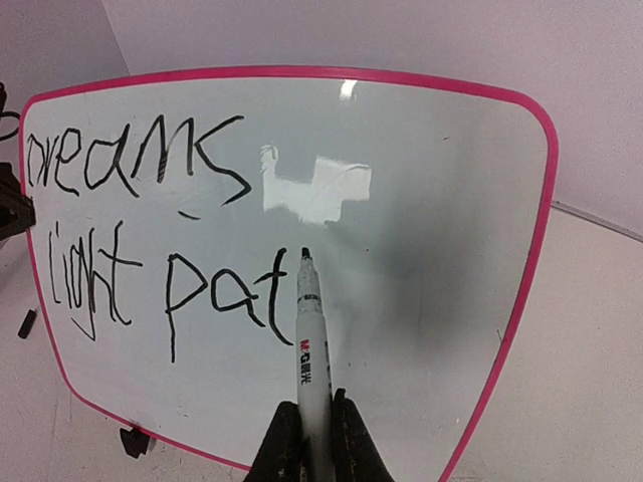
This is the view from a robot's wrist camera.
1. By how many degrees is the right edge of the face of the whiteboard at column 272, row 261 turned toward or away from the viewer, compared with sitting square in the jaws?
12° toward.
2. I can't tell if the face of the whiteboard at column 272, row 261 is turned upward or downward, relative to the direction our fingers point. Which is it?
Up.
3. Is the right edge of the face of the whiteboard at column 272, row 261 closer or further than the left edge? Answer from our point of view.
Closer.
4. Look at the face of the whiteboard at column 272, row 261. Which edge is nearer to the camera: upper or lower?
Upper.
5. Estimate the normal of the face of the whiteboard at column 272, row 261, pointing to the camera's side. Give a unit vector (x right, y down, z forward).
x=-0.19, y=0.28, z=-0.94
